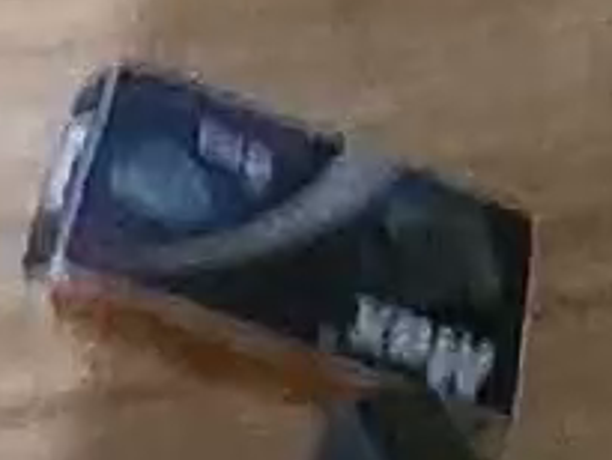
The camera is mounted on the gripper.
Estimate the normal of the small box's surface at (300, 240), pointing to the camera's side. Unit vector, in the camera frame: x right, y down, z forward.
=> x=0.36, y=-0.53, z=-0.77
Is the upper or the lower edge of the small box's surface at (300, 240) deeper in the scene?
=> Upper
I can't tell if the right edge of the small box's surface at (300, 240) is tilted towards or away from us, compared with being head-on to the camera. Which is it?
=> Away
